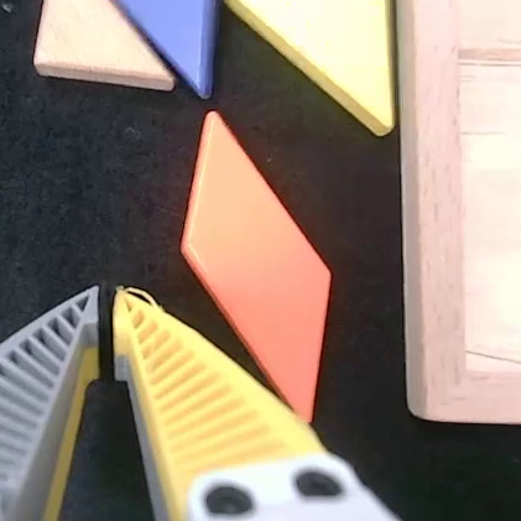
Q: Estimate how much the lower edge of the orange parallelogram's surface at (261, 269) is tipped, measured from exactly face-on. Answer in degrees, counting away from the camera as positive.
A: -3
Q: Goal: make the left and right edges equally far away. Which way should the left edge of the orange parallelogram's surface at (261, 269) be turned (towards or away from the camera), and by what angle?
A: turn it away from the camera by 19°
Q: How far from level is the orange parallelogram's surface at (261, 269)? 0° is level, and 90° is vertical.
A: 9°
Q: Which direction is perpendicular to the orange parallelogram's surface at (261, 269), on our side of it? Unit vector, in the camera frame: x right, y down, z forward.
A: (0.33, -0.06, -0.94)
